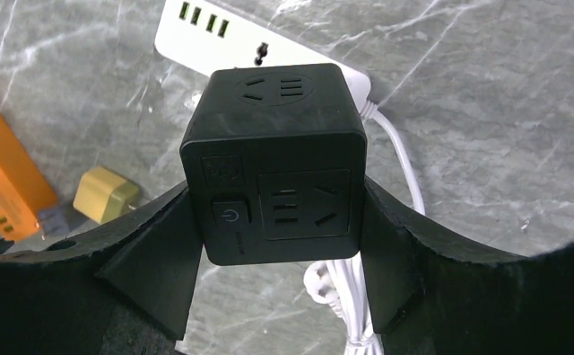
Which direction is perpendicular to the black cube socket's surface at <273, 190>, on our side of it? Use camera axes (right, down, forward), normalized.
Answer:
x=0.00, y=0.58, z=-0.81
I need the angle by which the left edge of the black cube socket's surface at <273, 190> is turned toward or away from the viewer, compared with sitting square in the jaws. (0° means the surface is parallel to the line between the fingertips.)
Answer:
2 degrees toward
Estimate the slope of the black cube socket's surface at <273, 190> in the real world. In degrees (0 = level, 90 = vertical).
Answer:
17 degrees
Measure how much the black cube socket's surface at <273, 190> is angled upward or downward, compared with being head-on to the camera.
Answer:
38 degrees down
